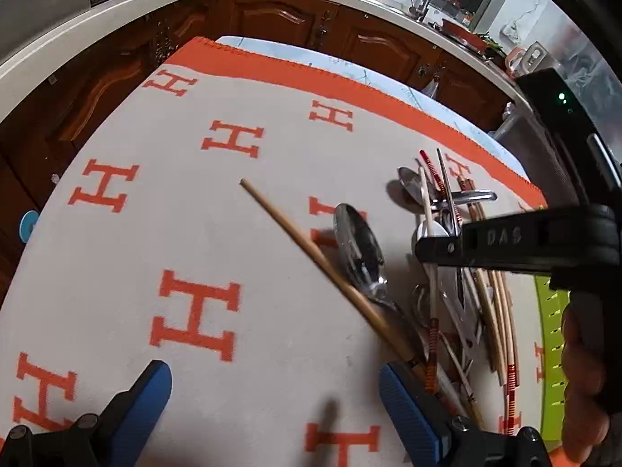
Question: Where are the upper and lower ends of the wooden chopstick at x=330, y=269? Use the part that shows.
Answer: x=240, y=180 and x=413, y=364

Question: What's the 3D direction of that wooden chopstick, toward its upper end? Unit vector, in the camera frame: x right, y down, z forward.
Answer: [-0.68, -0.69, 0.24]

